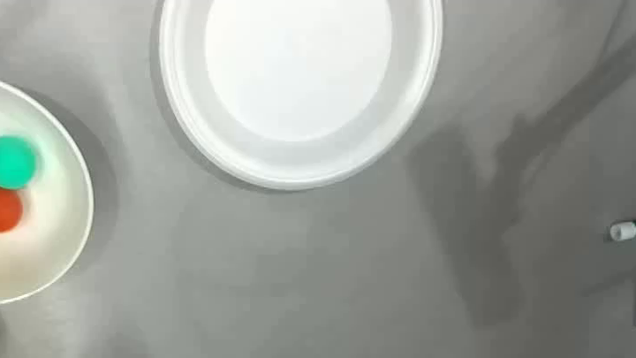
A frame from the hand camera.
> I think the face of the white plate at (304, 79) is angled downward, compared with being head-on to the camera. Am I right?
yes
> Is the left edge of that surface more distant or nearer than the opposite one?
nearer
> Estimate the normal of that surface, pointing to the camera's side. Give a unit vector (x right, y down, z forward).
x=0.27, y=0.32, z=-0.91
